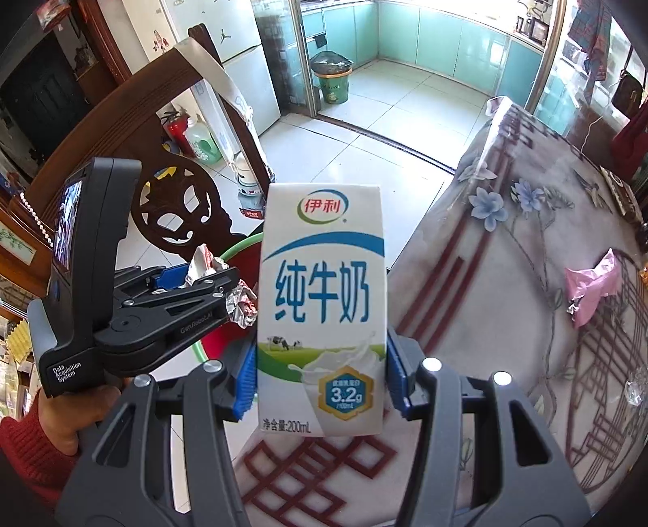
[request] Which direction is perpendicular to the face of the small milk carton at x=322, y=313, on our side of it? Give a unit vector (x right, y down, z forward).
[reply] [-0.01, -0.18, -0.98]
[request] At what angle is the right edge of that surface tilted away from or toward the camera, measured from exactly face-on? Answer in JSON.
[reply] {"direction": "toward", "degrees": 1}
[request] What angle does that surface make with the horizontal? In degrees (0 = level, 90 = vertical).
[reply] 14°
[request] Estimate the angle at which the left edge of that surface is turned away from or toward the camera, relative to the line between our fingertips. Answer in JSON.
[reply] {"direction": "away", "degrees": 1}
